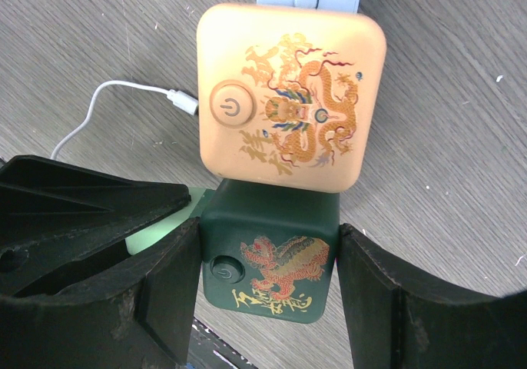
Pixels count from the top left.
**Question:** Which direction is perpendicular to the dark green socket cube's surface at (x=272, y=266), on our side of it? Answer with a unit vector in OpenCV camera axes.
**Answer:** [-0.21, 0.45, -0.87]

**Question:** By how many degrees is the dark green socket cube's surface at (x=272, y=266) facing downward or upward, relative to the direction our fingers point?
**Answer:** up by 22 degrees

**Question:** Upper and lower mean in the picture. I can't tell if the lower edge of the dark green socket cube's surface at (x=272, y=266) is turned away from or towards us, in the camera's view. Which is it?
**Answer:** away

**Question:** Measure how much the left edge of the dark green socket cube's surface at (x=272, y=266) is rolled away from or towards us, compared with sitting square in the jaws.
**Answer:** away by 10 degrees

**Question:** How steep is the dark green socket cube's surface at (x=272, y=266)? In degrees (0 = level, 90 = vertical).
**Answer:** 3 degrees

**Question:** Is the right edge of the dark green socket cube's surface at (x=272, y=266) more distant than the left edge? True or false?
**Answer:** false

